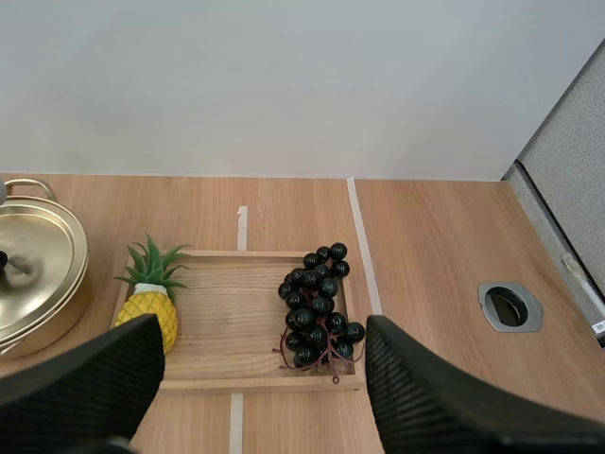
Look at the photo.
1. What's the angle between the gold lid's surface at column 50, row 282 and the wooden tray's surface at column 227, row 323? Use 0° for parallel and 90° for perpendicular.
2°
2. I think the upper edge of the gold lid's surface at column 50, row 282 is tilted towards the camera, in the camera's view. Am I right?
No
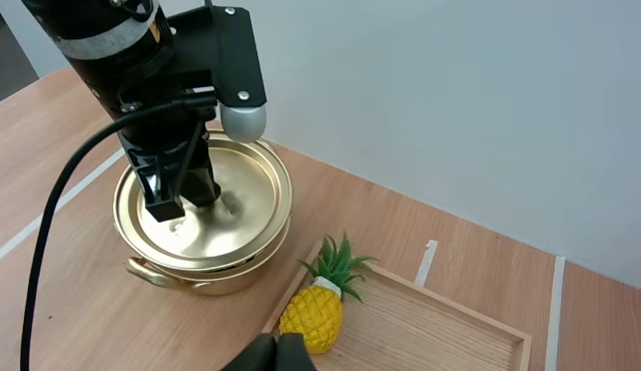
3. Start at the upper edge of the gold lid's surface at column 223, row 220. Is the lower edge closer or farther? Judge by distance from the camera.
Closer
